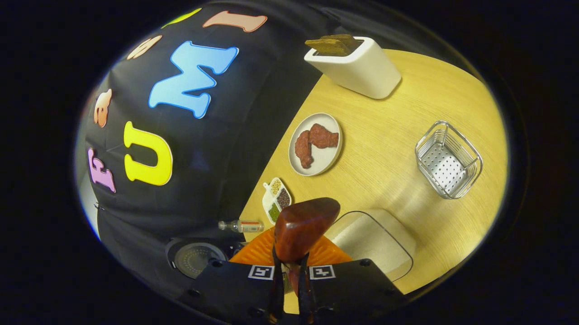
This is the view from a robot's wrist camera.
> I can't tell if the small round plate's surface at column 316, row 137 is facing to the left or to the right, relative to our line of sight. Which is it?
Left.
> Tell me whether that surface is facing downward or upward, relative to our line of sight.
Up.
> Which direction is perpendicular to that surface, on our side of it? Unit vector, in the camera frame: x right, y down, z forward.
(-0.77, -0.18, -0.61)
